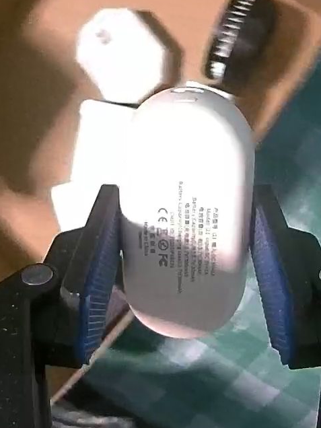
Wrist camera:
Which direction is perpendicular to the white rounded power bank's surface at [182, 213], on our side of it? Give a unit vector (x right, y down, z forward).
x=-0.14, y=0.37, z=-0.92

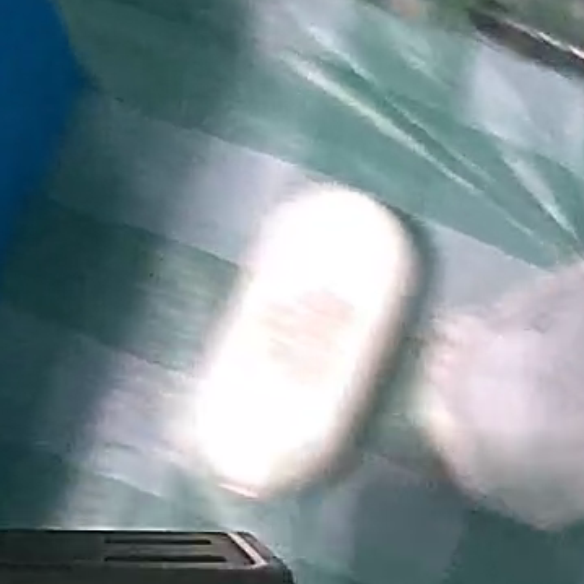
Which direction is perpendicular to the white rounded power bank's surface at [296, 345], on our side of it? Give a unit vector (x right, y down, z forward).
x=0.04, y=-0.23, z=-0.97

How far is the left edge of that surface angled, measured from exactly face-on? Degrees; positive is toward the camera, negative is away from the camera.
2

